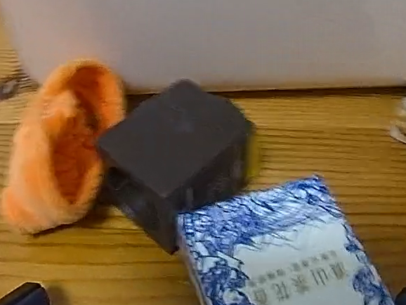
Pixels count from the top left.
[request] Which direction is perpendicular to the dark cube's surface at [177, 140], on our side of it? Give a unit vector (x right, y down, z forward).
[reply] x=-0.01, y=-0.64, z=-0.77
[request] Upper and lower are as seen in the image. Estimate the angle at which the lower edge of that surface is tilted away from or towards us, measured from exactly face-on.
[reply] 41 deg towards us.
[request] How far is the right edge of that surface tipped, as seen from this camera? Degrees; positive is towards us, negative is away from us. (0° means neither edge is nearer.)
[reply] 4
